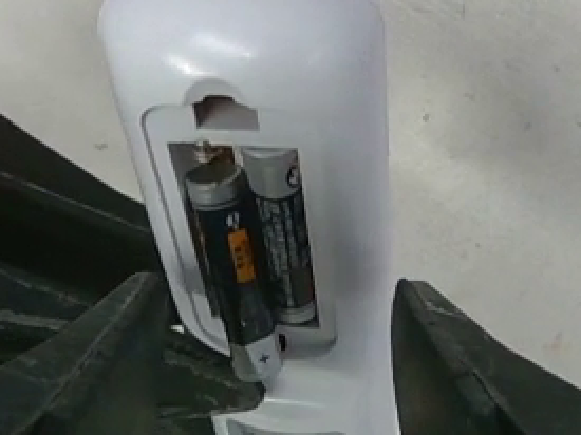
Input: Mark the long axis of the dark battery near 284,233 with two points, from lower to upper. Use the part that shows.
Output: 298,323 and 269,144
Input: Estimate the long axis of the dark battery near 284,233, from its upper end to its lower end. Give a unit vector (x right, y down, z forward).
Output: (0.11, 0.72, 0.68)
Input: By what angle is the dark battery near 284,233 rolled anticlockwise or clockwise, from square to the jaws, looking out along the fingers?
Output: 7° anticlockwise.
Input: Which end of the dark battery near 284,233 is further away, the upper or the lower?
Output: Lower.
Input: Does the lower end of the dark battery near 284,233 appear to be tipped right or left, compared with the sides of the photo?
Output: Right.
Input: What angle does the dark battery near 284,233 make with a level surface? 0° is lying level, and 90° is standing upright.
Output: 22°.
